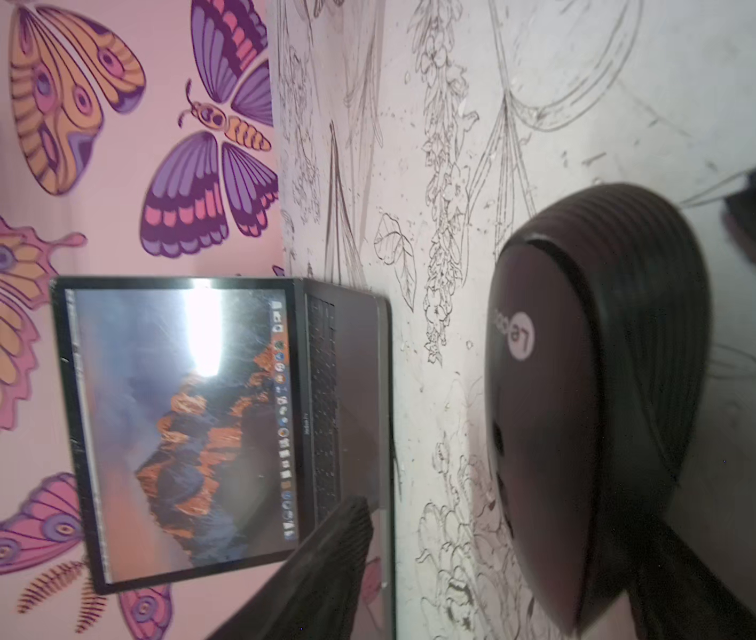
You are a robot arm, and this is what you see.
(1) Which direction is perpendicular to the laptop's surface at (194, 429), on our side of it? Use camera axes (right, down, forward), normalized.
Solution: [0.00, 0.16, -0.99]
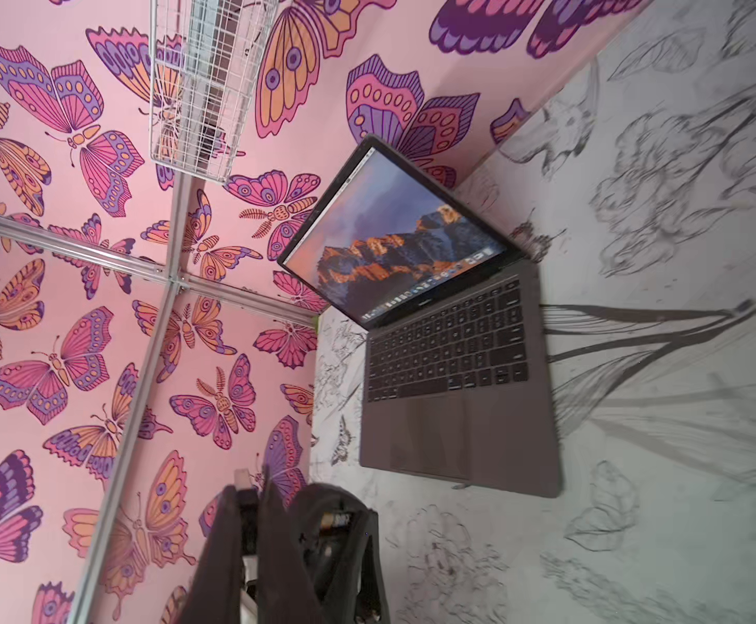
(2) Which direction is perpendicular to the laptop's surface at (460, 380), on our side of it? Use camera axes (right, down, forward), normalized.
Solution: [-0.84, -0.24, -0.49]
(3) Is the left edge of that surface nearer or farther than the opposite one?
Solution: farther
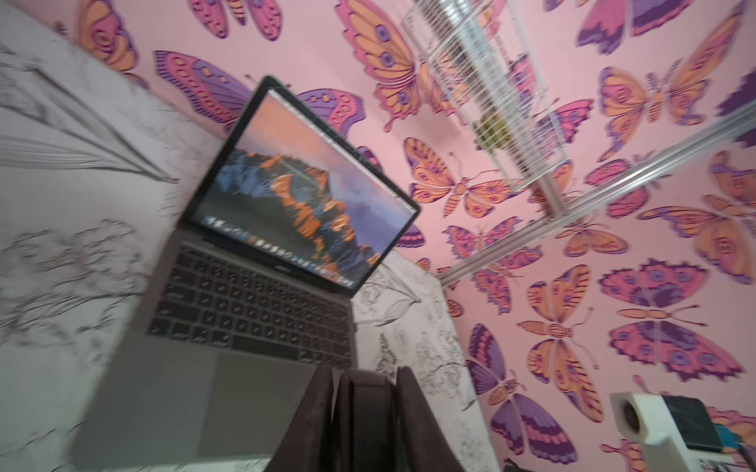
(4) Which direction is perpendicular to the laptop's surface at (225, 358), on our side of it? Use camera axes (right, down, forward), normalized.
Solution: [0.74, -0.50, -0.45]
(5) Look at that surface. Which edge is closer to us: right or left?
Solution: the left edge
